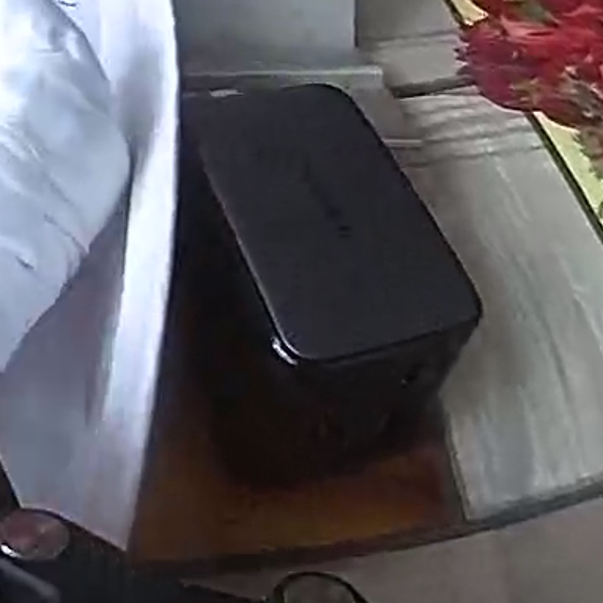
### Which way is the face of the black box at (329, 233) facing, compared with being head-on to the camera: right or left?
right

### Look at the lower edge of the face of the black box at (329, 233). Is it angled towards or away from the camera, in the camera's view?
towards

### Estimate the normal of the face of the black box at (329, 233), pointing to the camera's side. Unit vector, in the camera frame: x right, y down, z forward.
(0.25, -0.63, -0.73)

